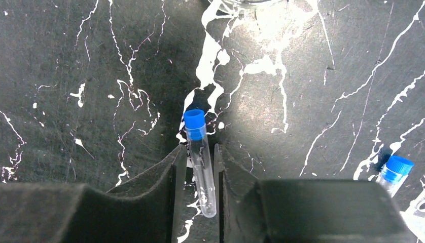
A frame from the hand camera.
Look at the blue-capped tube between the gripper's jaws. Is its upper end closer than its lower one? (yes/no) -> Yes.
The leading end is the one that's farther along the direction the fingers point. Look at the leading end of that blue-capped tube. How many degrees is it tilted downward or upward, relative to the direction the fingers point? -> 68° up.
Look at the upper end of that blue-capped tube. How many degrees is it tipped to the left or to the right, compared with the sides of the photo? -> 10° left.
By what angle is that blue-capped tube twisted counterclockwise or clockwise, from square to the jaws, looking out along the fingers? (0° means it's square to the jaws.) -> 7° CCW.
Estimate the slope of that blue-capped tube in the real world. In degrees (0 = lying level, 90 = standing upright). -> 5°.
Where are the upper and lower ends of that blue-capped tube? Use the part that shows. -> (192, 109) and (210, 217)
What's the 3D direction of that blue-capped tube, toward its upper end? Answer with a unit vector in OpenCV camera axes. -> (-0.11, -0.88, -0.46)
